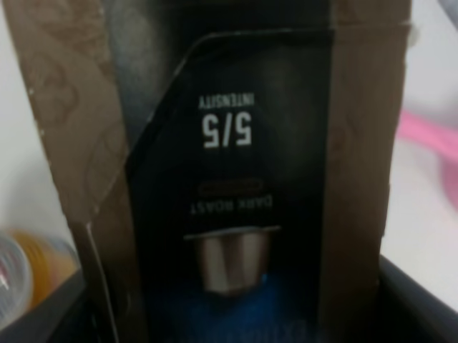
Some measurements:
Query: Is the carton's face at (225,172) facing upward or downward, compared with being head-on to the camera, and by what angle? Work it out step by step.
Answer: Normal (right, down, forward): [0.11, 0.32, -0.94]
Result: down by 19 deg
